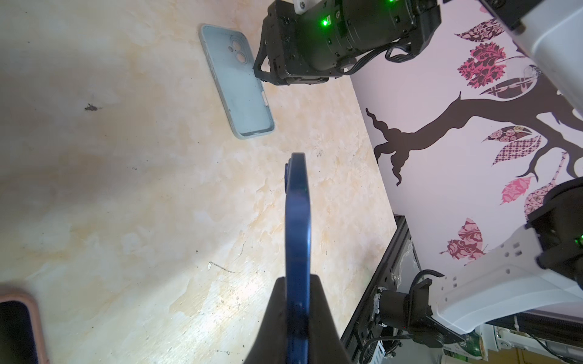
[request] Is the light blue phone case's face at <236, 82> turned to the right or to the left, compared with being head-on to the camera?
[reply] Right
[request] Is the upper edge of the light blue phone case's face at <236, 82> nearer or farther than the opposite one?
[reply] Farther
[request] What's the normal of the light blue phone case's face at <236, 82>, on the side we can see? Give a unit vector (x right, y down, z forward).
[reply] x=0.69, y=-0.18, z=-0.70
